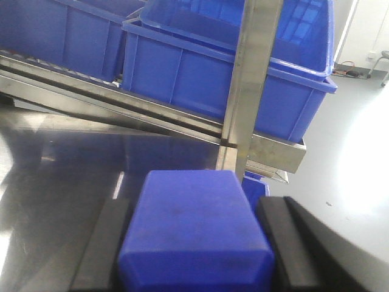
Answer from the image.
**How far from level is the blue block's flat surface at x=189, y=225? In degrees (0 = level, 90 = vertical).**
10 deg

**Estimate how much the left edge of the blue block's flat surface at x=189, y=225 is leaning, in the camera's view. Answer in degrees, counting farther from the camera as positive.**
2

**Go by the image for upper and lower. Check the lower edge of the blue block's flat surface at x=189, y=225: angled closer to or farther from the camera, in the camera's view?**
Closer

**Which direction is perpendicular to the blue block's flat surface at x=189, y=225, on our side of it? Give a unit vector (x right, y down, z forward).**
(-0.02, -0.92, -0.38)

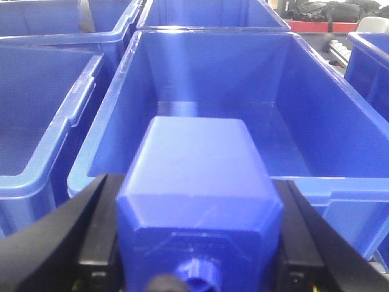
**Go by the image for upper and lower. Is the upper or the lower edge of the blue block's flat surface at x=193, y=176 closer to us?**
Lower

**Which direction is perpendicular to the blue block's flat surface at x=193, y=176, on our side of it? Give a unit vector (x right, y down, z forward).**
(0.01, -0.86, -0.52)

